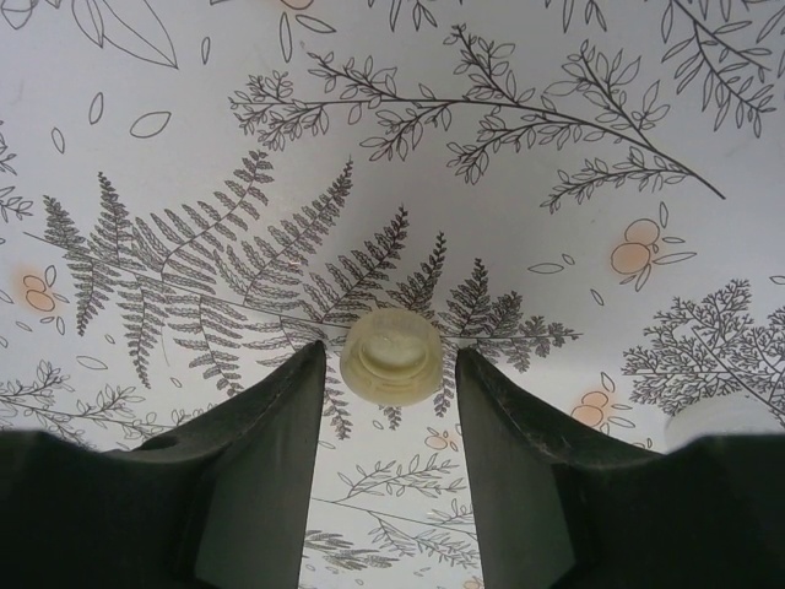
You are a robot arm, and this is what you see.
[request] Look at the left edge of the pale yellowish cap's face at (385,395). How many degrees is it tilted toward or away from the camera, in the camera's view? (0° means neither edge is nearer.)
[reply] away by 1 degree
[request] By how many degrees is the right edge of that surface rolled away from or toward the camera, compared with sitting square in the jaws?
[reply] 0 degrees
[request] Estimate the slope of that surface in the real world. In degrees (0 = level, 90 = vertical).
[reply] 8 degrees
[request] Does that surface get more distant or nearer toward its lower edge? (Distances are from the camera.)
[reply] more distant
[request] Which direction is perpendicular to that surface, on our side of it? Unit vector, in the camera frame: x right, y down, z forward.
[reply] [0.00, 0.44, -0.90]
